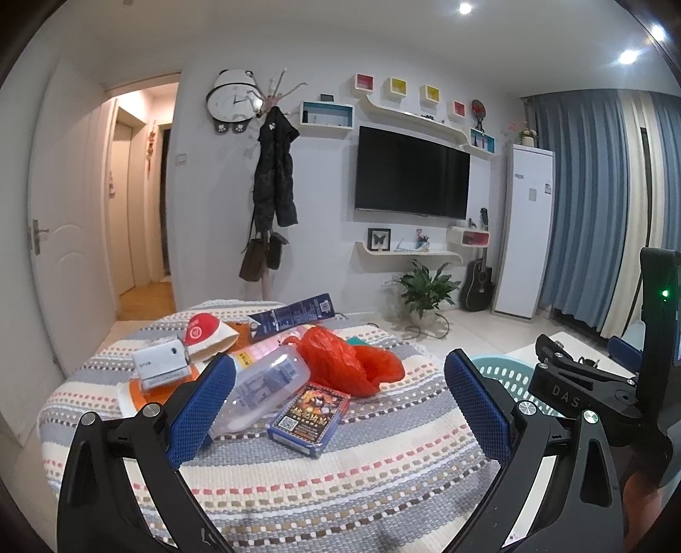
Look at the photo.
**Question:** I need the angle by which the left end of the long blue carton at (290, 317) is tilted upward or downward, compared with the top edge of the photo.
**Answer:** downward by 18 degrees

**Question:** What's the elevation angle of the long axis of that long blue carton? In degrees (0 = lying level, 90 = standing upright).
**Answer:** 20 degrees

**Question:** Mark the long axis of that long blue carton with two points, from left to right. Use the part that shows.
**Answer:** (249, 330) and (332, 303)

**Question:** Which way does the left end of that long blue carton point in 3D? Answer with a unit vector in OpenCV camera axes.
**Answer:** [-0.94, 0.32, -0.09]

